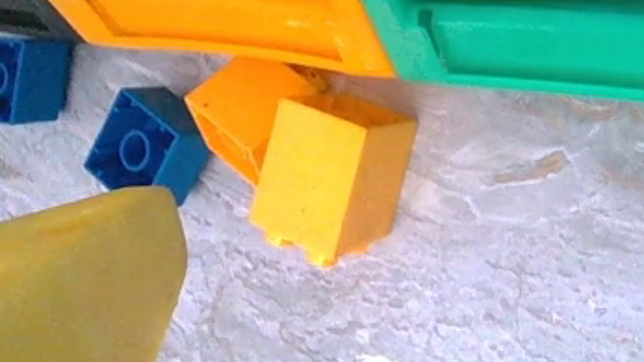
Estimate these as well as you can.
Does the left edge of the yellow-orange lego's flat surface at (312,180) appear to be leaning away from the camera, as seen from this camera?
Yes.
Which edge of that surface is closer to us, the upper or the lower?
The upper edge.
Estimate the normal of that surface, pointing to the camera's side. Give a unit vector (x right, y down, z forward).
[-0.56, 0.12, -0.82]
